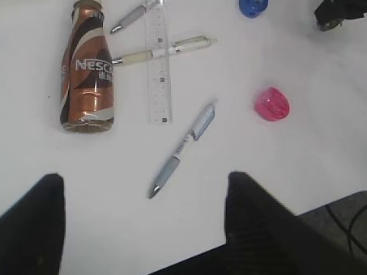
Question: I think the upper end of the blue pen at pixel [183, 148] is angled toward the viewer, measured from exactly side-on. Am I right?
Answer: no

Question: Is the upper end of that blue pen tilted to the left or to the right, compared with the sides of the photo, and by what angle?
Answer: to the right by 36 deg

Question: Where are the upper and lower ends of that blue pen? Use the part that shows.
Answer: [218, 100] and [148, 197]

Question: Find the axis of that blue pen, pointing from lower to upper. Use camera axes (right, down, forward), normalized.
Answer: (0.55, -0.76, 0.35)

